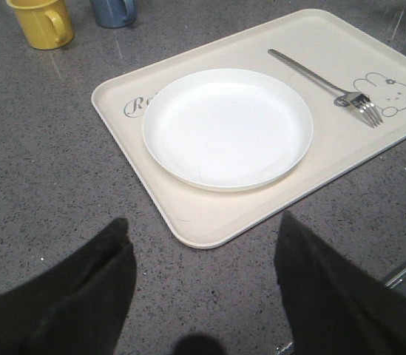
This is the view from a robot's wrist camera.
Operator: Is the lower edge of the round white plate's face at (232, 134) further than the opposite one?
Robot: no
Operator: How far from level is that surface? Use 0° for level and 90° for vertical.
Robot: 1 degree
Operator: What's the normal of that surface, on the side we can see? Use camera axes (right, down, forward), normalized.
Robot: (-0.05, -0.60, -0.80)
